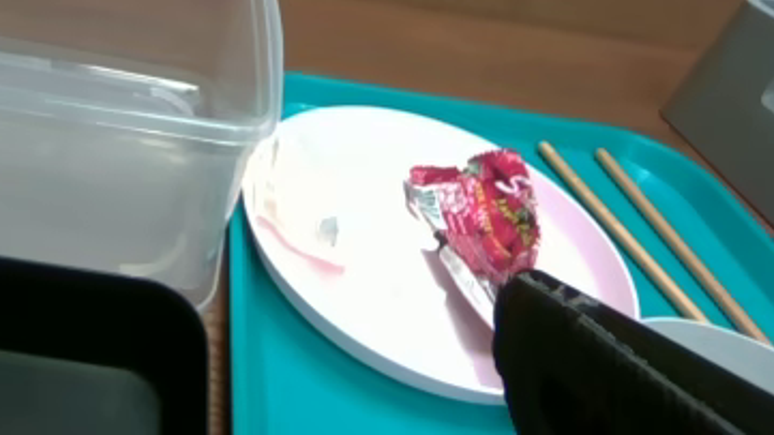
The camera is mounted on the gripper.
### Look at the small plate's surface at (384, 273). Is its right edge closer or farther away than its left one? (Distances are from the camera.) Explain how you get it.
Normal (right, down, forward): (0.34, -0.71, -0.62)
Result: Farther away.

